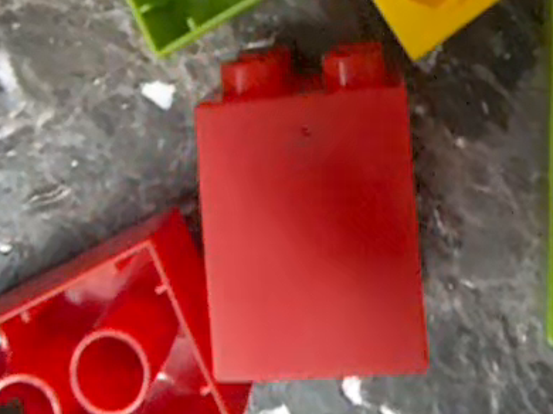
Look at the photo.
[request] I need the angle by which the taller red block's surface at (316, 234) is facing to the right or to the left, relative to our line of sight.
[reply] Left by 4 degrees.
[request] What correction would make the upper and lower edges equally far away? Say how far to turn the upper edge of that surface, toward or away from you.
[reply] Turn it away from me by 17 degrees.
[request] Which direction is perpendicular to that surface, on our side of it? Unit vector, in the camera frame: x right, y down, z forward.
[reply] x=-0.10, y=0.27, z=-0.96
